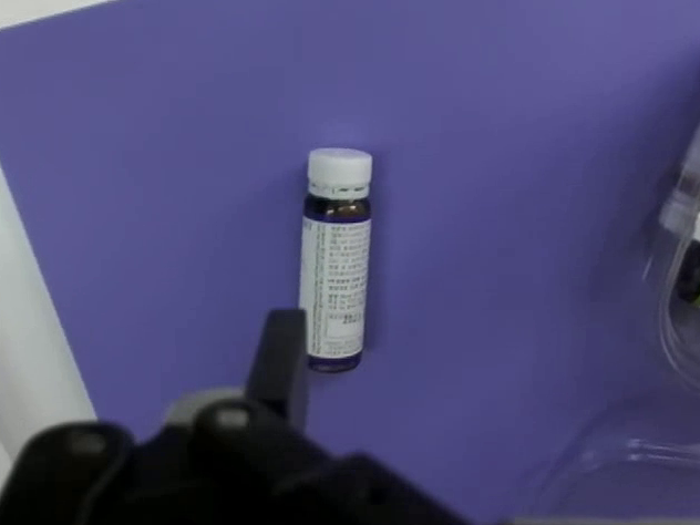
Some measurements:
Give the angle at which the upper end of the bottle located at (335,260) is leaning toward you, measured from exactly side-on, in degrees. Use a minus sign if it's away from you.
19
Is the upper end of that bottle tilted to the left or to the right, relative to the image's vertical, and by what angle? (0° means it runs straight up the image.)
2 degrees to the right
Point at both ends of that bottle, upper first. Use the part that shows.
(339,149) and (332,371)
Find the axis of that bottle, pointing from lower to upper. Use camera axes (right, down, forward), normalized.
[0.04, -0.95, -0.32]
